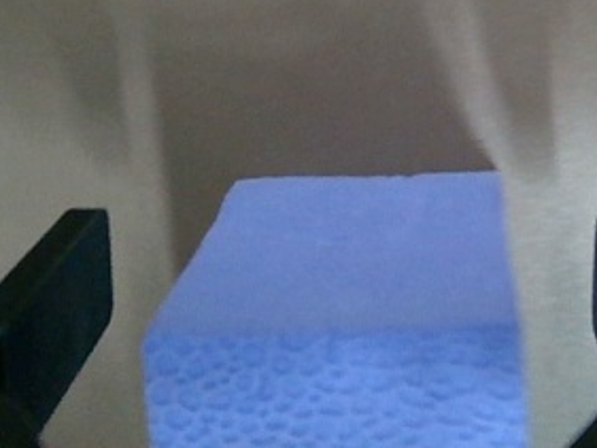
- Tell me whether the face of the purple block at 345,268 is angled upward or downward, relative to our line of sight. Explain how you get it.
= Normal (right, down, forward): (-0.07, -0.91, -0.40)
Result: upward
